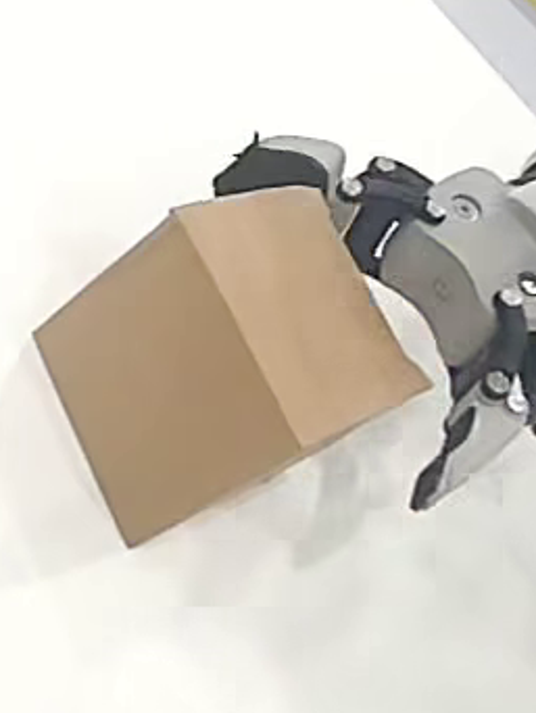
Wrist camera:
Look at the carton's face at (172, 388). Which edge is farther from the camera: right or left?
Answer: Left.
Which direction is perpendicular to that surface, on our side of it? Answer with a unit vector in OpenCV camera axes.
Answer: (-0.58, 0.22, -0.79)
